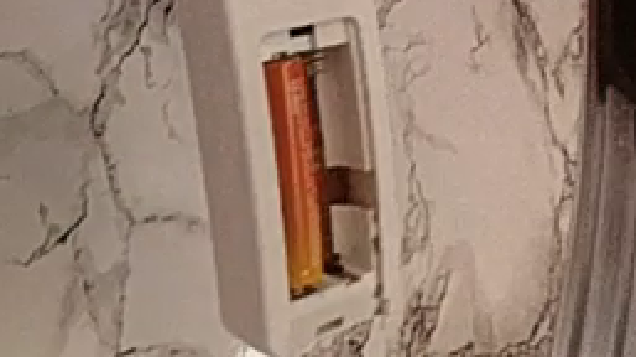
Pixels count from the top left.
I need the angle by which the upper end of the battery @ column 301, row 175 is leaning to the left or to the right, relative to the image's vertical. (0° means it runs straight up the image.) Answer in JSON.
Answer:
{"direction": "left", "degrees": 5}
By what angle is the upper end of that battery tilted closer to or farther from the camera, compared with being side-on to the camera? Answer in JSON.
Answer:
{"direction": "closer", "degrees": 13}
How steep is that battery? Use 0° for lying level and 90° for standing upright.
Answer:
28°
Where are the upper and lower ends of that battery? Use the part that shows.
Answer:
column 288, row 55 and column 308, row 295
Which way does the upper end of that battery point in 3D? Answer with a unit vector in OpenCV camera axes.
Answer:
(-0.07, -0.97, -0.23)
